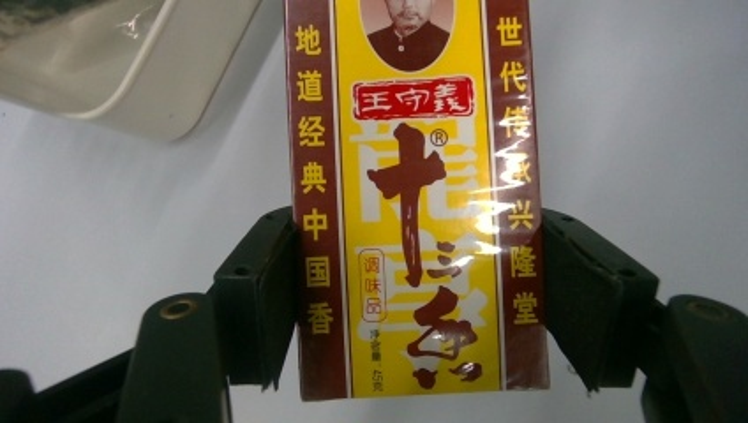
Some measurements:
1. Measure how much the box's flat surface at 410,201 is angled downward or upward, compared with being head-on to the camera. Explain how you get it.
Normal (right, down, forward): x=-0.02, y=0.00, z=-1.00
Result: up by 2 deg
